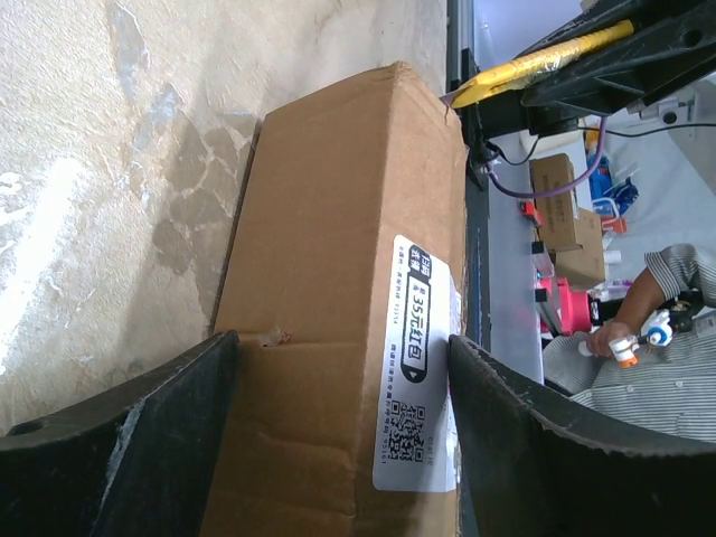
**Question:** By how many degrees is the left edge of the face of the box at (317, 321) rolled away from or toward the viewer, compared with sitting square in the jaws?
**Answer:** Away by 33 deg.

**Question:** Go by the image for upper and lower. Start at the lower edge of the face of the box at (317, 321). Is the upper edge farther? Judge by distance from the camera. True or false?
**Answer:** True.

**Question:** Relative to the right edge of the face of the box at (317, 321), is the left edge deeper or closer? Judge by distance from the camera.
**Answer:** Deeper.

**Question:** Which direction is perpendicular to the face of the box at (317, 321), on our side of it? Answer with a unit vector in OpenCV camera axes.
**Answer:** (-0.55, -0.37, -0.75)

